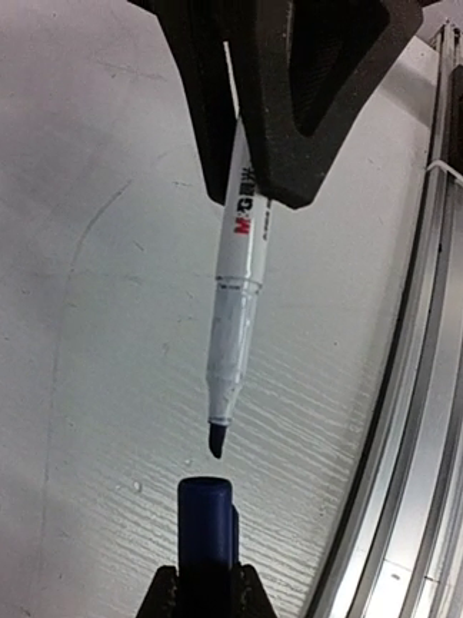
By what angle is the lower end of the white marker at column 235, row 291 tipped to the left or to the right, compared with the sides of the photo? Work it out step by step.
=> Ends: lower column 217, row 458; upper column 251, row 123
Result: Left by 6°.
